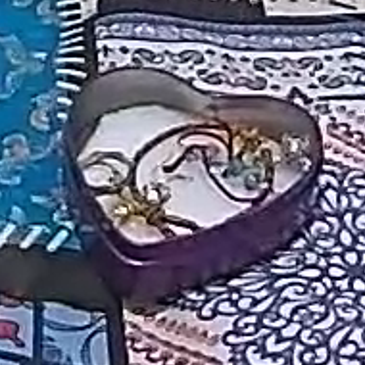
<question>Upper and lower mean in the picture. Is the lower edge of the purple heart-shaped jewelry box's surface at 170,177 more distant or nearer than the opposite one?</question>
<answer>nearer</answer>
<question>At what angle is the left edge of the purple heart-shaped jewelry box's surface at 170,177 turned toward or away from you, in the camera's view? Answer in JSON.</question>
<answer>{"direction": "none", "degrees": 0}</answer>
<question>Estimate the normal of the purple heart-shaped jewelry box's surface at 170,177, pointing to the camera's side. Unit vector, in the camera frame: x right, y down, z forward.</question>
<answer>(0.00, -0.70, -0.72)</answer>
